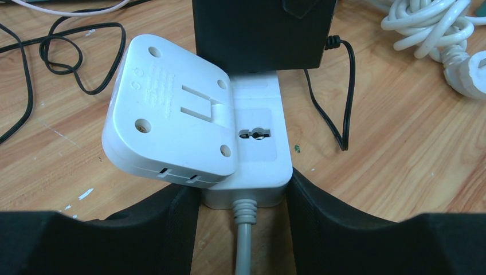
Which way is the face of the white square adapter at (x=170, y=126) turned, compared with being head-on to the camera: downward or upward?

Upward.

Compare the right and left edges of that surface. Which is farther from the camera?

The right edge.

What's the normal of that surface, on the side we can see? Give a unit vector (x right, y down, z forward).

(0.61, -0.47, -0.64)

